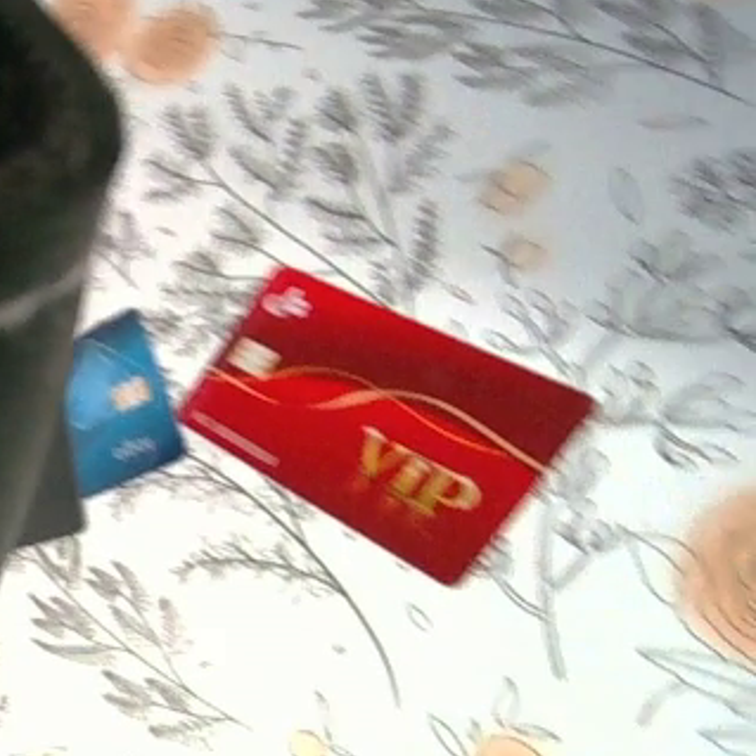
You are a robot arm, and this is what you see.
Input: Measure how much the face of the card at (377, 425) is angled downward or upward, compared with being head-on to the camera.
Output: 15° up.
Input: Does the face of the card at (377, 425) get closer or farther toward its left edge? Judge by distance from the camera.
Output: Farther.
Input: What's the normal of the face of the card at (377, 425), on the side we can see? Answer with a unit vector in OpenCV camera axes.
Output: x=-0.27, y=-0.29, z=-0.92
